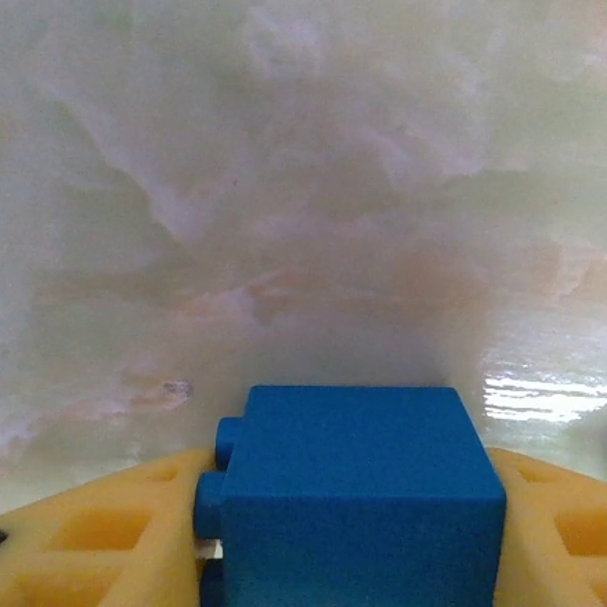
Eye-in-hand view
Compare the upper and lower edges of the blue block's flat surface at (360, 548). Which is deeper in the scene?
the lower edge
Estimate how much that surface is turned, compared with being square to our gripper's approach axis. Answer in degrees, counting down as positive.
-17
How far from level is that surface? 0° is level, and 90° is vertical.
4°
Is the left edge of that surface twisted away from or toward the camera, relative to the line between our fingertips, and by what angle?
toward the camera by 3°
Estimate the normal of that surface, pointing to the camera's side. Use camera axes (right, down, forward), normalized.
[-0.03, 0.25, -0.97]
